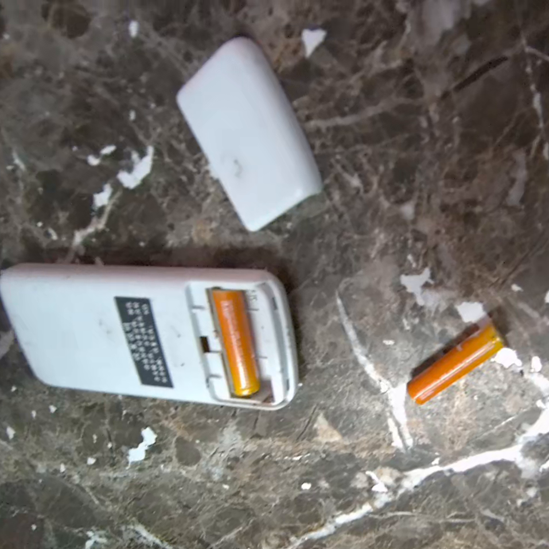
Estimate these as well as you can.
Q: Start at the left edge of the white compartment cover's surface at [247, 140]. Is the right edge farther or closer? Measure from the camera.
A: Closer.
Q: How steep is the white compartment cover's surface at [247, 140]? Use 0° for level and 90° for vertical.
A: 4°.
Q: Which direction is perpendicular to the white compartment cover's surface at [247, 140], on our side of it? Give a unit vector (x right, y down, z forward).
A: x=-0.56, y=0.24, z=-0.79
